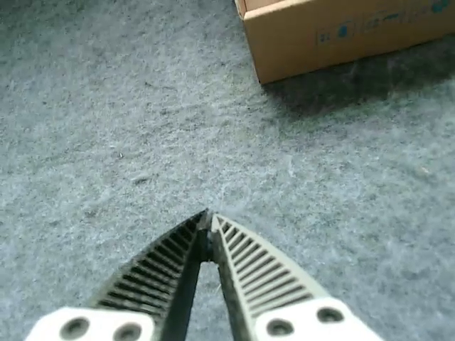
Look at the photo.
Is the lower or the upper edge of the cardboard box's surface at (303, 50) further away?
the lower edge
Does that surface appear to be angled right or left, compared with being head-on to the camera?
right
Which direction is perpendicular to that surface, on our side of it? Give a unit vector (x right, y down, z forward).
[0.07, 0.95, -0.30]
